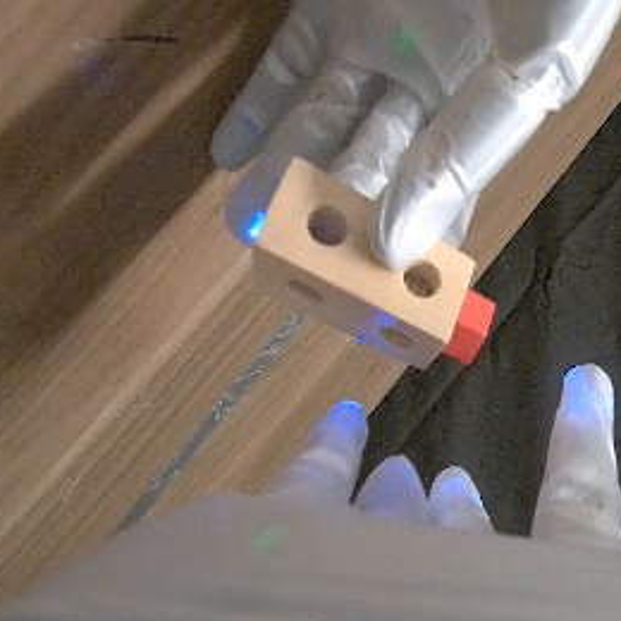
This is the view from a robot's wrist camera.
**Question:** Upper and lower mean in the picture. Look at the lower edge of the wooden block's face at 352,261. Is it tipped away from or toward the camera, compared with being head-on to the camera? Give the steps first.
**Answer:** Normal (right, down, forward): (0.01, -0.30, -0.96)
Result: Toward the camera.

